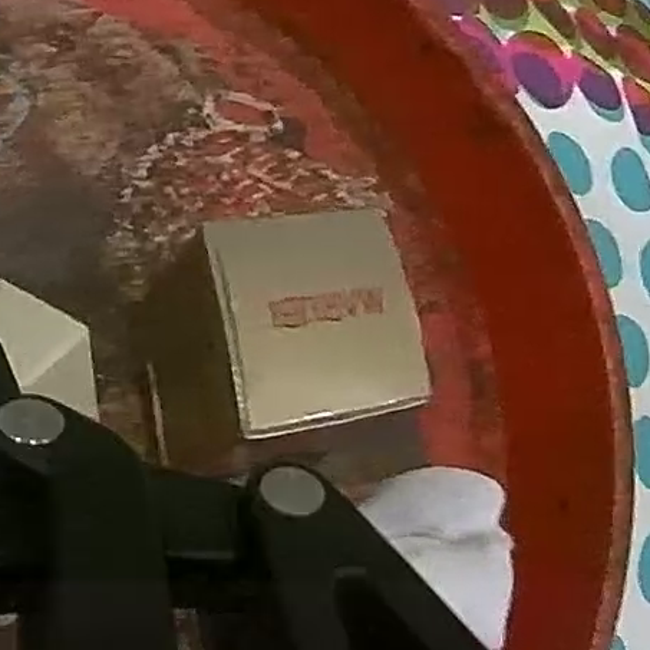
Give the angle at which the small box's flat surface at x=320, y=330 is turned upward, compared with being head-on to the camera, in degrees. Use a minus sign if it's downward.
21
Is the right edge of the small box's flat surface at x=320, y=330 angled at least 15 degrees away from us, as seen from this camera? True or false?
true
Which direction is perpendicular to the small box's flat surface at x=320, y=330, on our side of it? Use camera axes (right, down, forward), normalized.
x=0.49, y=-0.32, z=-0.81
